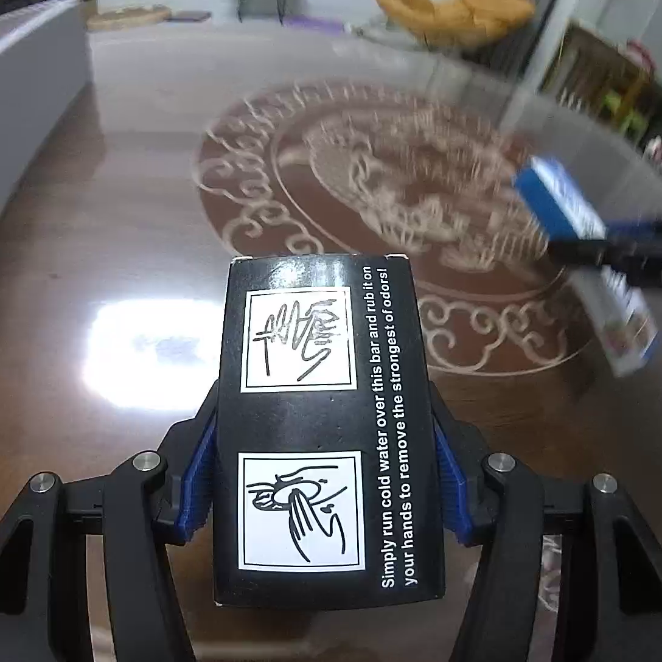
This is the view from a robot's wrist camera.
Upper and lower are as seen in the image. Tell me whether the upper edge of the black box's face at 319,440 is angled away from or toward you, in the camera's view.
away
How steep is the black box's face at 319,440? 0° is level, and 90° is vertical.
11°
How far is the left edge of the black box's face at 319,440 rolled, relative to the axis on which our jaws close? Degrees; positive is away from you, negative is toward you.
2
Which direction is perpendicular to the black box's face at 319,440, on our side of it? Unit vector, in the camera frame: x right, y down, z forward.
(0.01, -0.47, -0.88)
